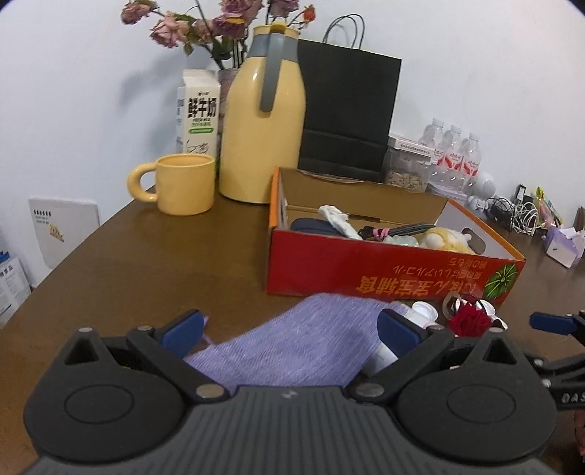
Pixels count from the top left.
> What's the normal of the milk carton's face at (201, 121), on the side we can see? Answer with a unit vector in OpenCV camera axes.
(0.53, 0.44, -0.72)
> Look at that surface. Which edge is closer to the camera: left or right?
left
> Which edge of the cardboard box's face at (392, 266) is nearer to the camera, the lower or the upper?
upper
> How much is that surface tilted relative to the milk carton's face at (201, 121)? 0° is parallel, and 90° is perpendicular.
31°
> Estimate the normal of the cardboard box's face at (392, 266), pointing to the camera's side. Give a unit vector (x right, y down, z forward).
(0.03, 0.51, -0.86)
